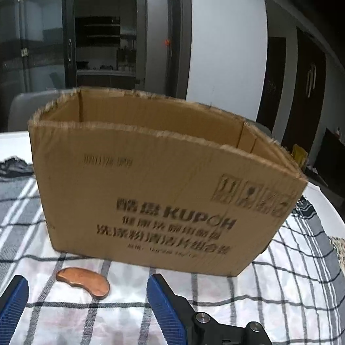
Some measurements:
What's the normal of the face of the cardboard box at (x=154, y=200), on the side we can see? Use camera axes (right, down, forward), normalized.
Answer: (0.09, 0.53, -0.84)
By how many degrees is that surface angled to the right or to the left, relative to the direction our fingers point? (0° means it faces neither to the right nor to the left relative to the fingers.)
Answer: 16 degrees to the left
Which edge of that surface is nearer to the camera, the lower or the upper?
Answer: the upper edge
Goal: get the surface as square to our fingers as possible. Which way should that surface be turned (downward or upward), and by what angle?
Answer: turn it 34 degrees upward
